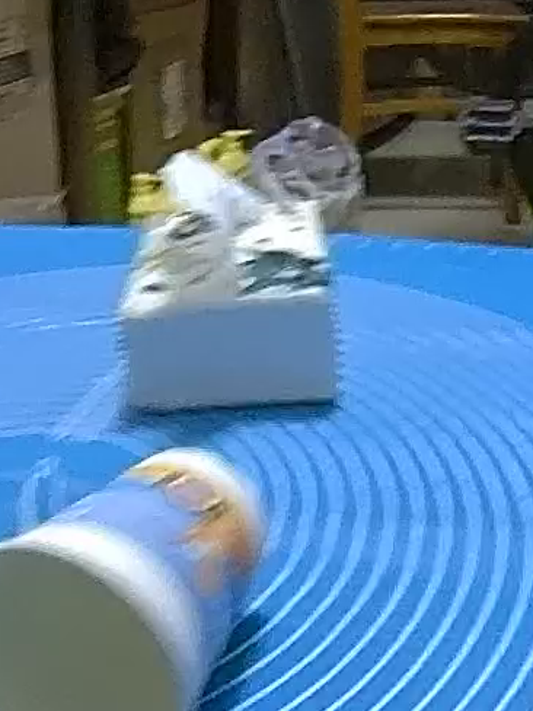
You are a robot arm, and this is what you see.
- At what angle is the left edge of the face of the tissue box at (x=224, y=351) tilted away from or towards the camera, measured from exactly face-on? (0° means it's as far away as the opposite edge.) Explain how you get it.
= Normal (right, down, forward): x=0.00, y=0.33, z=-0.94
Result: Away by 2°
